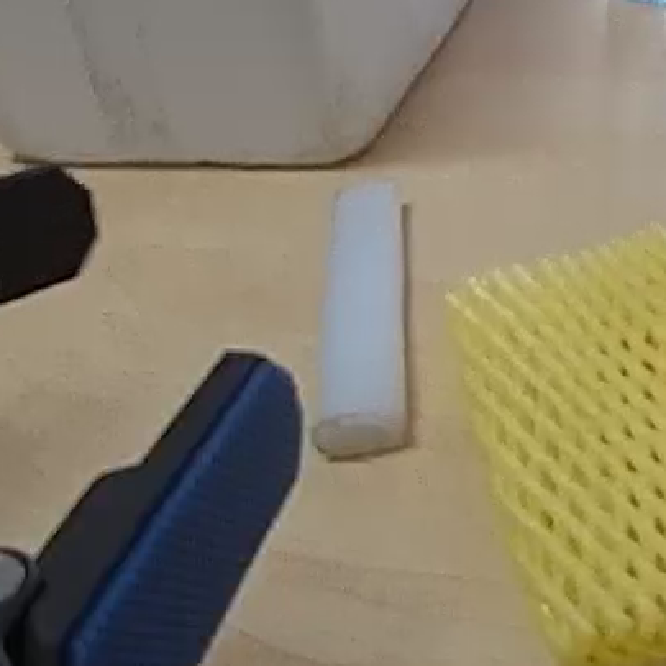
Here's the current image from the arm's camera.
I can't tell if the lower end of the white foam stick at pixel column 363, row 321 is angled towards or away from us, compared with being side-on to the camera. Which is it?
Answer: Towards us.
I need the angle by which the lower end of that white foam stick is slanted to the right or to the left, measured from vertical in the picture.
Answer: To the left by 2°.
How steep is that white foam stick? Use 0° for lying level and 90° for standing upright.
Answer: 0°.
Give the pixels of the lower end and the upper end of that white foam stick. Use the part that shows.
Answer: column 361, row 462 and column 370, row 180
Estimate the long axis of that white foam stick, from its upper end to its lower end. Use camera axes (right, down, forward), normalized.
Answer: [-0.06, 0.64, -0.77]
